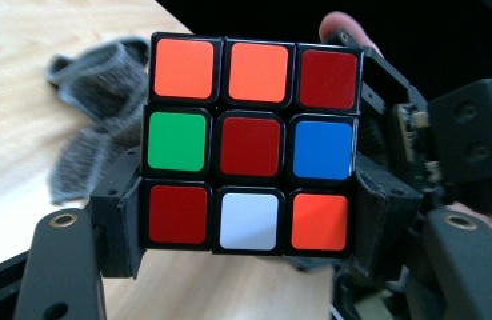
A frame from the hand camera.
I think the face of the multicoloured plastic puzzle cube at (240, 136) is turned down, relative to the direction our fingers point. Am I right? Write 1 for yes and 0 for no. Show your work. Normal (right, down, forward): (0.06, 0.09, -0.99)
Fingers: (-0.12, -0.30, 0.95)
Result: 0
